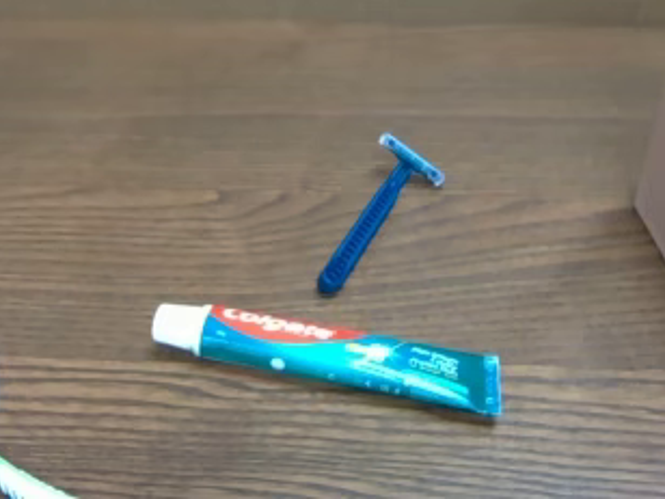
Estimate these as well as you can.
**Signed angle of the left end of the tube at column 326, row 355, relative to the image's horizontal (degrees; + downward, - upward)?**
-11

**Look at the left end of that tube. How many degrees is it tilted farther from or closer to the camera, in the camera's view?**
Farther from the camera by 6°.

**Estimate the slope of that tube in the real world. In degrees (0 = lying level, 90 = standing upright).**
4°.

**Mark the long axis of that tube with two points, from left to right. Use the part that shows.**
column 153, row 320 and column 502, row 389

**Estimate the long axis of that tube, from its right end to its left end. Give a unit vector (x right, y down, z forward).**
[-0.98, -0.17, 0.12]

